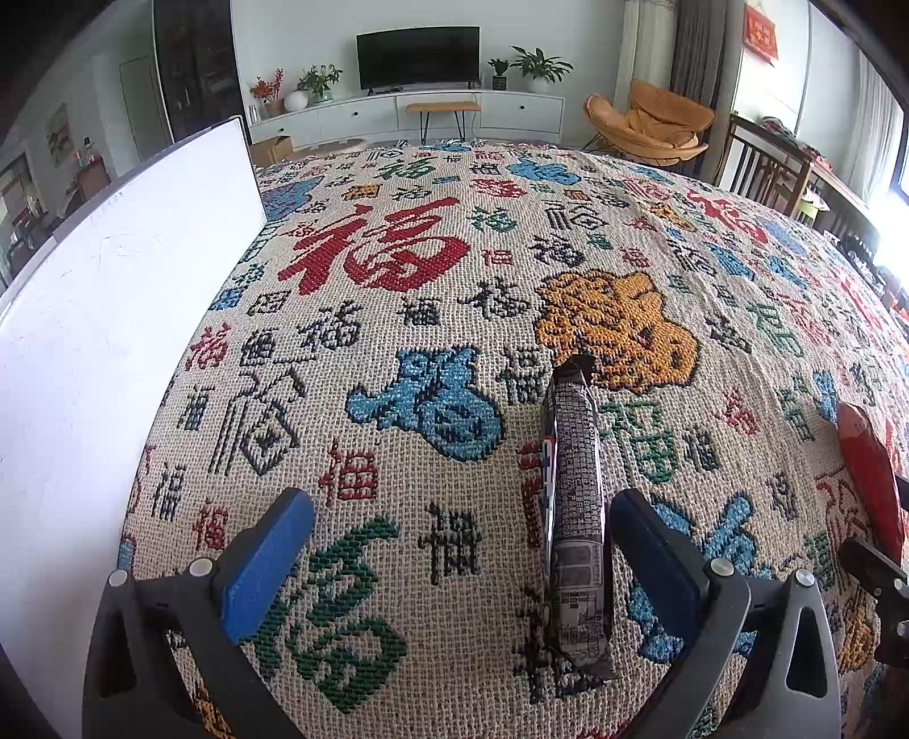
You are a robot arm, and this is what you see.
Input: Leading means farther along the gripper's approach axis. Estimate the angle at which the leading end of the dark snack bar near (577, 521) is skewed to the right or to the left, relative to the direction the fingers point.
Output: to the right by 6°
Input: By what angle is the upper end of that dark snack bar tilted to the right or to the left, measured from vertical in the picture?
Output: to the left by 3°
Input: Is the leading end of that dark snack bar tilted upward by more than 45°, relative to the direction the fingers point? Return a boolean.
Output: false
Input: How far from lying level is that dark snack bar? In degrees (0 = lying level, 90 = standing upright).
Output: 2°
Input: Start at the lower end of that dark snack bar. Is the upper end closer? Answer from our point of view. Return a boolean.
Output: false
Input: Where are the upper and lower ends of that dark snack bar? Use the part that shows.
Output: (561, 358) and (576, 681)
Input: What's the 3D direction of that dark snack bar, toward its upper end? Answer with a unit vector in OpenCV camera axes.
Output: x=0.09, y=-0.75, z=0.66
